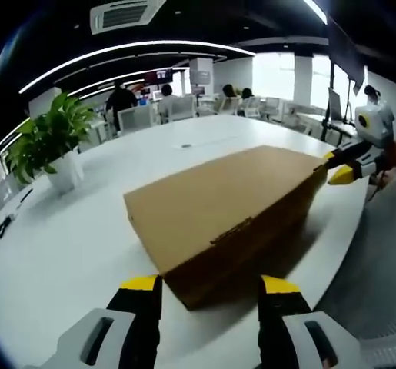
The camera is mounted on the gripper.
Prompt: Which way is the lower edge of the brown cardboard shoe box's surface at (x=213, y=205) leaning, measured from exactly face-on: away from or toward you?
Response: Toward me.

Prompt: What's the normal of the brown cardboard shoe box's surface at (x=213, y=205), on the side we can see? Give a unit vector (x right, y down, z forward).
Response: [-0.13, -0.86, -0.49]

